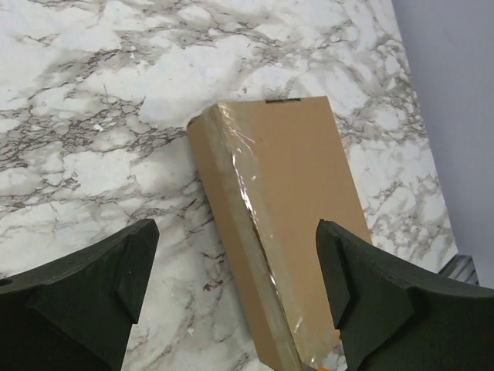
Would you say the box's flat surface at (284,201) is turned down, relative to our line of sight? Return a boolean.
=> False
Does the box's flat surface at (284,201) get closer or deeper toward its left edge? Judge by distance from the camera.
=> Closer.
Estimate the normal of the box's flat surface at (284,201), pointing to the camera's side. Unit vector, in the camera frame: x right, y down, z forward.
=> x=0.62, y=-0.16, z=-0.77
